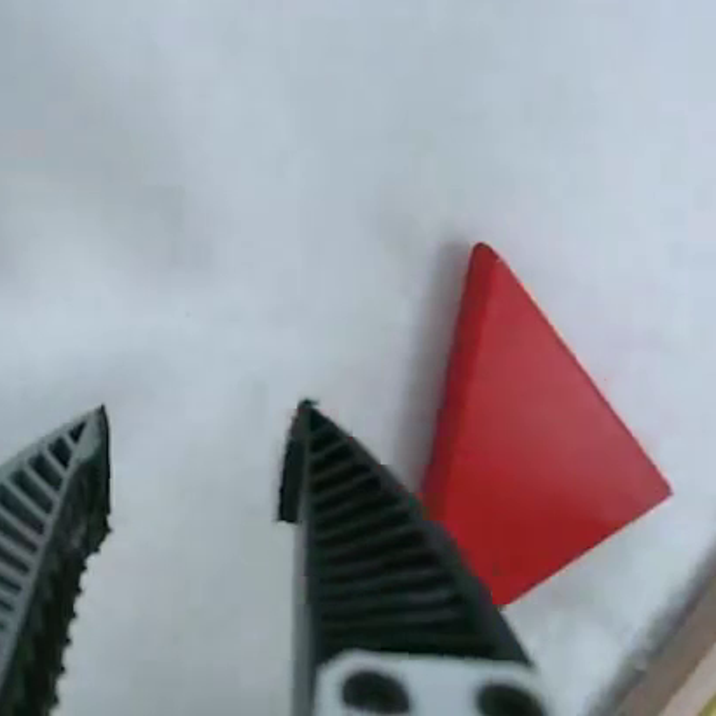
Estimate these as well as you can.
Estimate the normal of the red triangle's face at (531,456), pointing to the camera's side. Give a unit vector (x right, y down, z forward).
[0.25, 0.37, -0.89]

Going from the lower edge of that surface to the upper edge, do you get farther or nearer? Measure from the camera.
Nearer

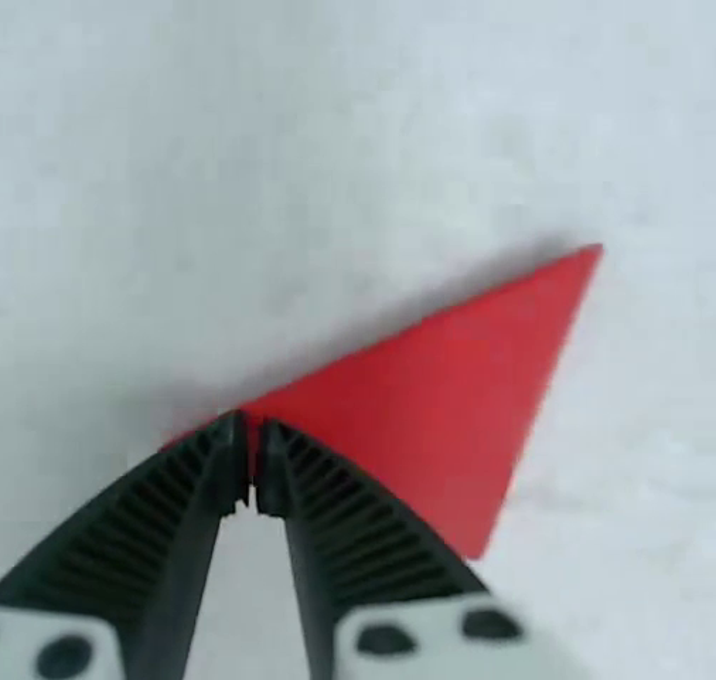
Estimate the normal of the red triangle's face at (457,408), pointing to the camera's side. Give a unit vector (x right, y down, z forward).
[0.10, 0.12, -0.99]

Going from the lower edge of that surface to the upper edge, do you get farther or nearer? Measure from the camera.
Nearer

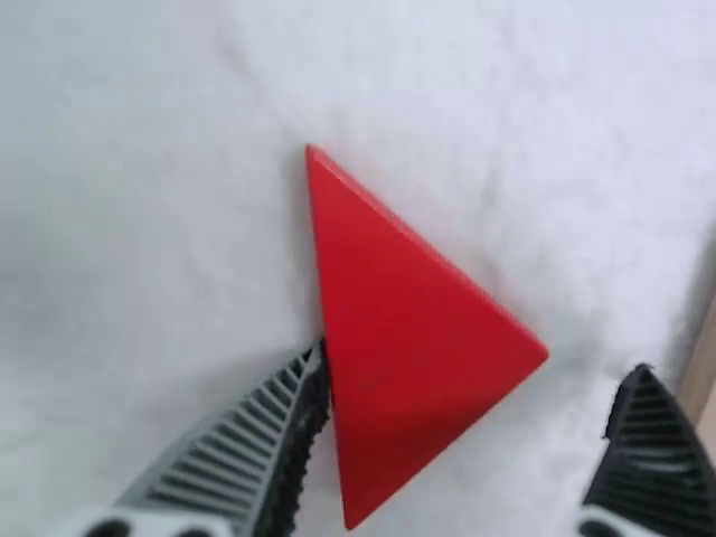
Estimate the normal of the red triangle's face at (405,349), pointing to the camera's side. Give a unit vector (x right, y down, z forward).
[-0.03, 0.39, -0.92]

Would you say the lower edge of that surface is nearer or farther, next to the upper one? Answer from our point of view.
Farther

